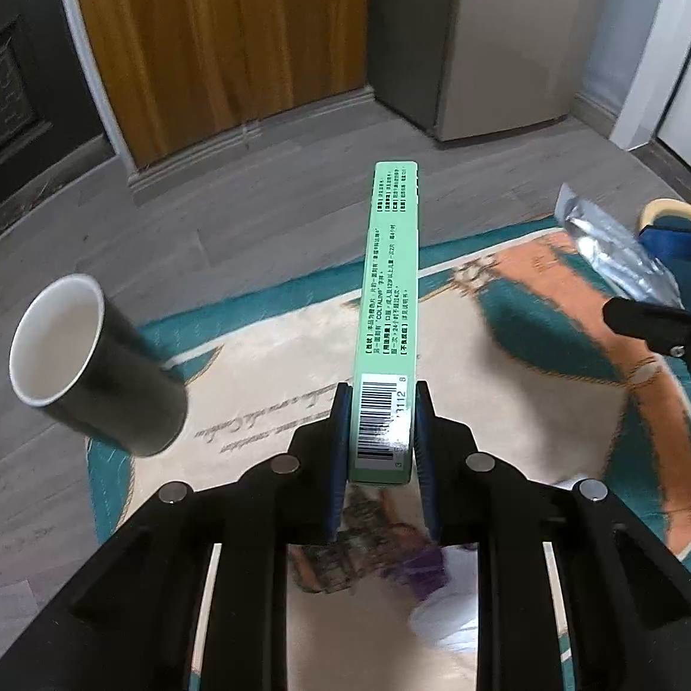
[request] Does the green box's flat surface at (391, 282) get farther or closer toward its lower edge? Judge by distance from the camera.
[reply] closer
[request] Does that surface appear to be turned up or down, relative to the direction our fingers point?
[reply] up
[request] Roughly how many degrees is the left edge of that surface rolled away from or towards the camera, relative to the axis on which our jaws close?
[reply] 2 deg away from the camera
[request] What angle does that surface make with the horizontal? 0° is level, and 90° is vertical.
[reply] 7 deg
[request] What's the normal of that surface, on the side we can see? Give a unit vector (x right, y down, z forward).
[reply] x=-0.11, y=-0.34, z=-0.93
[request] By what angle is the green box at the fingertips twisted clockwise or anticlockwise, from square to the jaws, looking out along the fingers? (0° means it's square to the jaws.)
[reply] 5 deg clockwise
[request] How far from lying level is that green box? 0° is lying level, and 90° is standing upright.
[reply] 5 deg
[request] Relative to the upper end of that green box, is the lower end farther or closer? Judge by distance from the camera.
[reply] closer
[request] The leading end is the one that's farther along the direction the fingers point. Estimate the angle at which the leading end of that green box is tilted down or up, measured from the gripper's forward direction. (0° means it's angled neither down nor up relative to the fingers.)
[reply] 48 deg up
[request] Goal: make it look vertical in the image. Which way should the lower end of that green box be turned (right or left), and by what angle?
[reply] turn it 4 deg right
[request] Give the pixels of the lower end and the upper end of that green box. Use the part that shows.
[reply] (377, 486) and (399, 160)
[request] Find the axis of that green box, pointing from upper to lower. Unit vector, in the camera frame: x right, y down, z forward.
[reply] x=-0.11, y=0.93, z=-0.35
